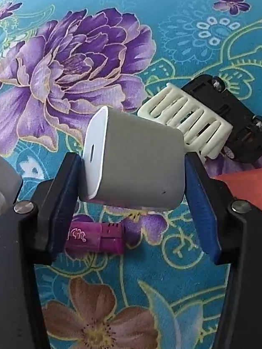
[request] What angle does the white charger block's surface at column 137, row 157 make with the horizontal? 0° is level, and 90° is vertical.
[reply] 34 degrees
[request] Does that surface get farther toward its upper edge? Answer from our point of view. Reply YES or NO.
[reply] YES
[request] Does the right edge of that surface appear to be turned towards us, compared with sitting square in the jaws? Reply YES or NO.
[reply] NO
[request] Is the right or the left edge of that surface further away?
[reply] the right edge
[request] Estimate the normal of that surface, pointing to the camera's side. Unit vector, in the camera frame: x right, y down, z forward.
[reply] [0.34, -0.19, -0.92]
